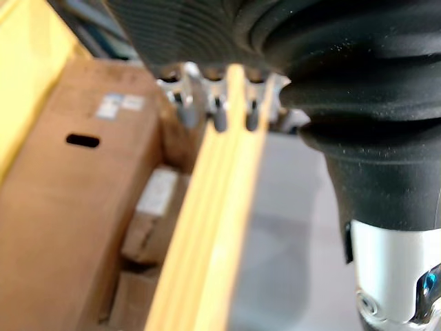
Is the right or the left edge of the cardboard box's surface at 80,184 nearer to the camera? right
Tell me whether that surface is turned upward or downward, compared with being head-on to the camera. up
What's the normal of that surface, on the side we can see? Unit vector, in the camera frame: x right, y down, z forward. [-0.08, -0.32, -0.95]
